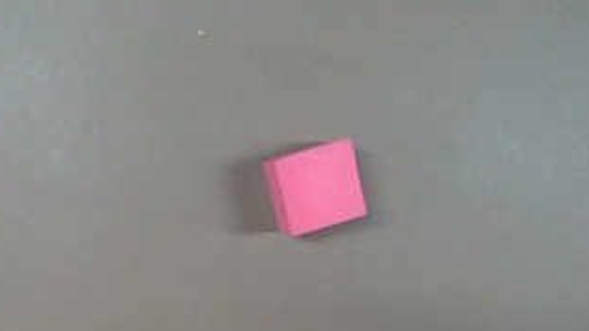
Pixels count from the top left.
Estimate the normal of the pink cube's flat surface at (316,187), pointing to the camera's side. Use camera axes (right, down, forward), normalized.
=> (0.17, -0.02, -0.99)
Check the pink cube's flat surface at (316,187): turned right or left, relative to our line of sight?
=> right
